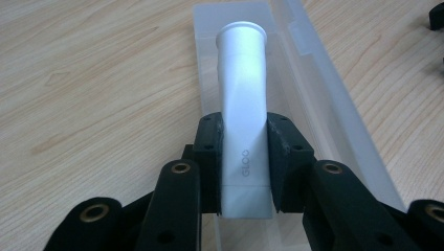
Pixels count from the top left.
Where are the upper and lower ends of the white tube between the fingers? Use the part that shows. (240, 21) and (245, 218)
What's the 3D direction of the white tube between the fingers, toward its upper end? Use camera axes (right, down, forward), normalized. (0.01, -0.95, 0.31)
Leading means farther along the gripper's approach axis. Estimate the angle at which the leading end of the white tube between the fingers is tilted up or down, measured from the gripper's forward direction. 54° up
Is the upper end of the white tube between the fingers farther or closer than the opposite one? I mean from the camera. Farther
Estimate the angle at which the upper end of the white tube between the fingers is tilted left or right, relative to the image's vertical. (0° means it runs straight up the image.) 1° left
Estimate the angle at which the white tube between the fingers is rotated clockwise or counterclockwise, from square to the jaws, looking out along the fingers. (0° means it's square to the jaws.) 0°
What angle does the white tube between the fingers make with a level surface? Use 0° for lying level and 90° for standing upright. 12°
